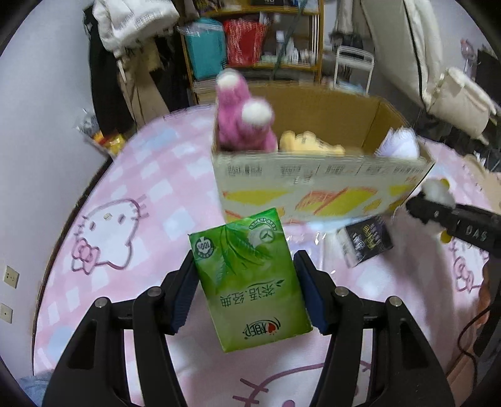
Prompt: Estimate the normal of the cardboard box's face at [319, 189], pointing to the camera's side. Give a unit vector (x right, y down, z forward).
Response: (0.06, 0.83, -0.55)

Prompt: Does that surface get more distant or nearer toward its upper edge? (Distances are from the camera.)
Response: nearer

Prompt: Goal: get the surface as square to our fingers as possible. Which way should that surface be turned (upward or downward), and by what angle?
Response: turn it up by 41°

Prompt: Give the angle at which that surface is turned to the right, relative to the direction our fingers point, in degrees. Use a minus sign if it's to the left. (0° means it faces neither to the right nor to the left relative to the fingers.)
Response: 4

